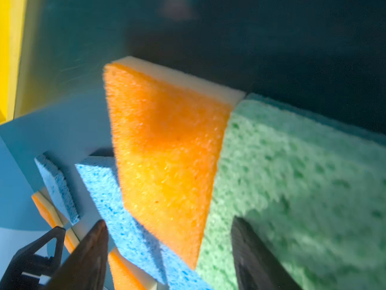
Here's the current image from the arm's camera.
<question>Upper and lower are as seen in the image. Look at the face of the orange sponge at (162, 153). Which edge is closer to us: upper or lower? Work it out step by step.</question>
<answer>Normal (right, down, forward): (-0.54, 0.46, -0.71)
Result: the upper edge</answer>
